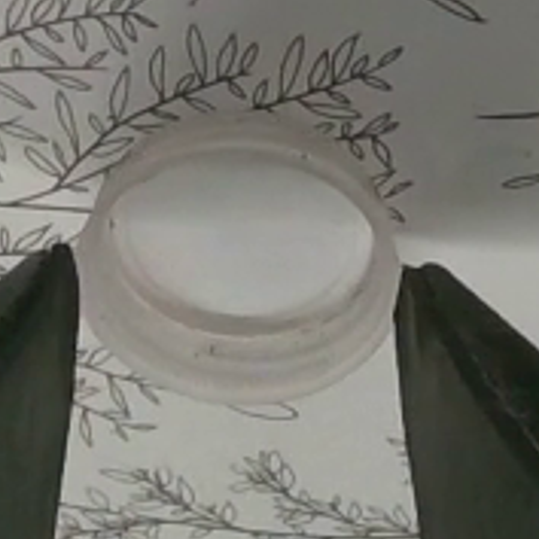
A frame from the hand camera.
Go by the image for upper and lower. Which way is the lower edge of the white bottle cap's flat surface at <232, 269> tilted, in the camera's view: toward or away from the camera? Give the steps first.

Normal (right, down, forward): [-0.14, 0.63, -0.77]
Result: Away from the camera.

